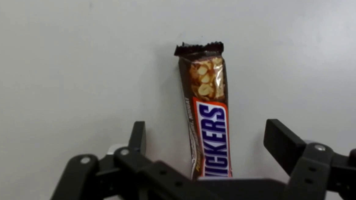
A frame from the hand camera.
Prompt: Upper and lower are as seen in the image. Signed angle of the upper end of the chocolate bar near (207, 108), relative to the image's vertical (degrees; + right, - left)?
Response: -6

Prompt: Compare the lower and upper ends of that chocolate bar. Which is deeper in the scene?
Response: The lower end

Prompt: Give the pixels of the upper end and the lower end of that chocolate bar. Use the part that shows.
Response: (200, 40) and (213, 179)

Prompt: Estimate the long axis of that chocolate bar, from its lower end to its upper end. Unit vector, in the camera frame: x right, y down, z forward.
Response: (-0.12, -0.97, -0.21)

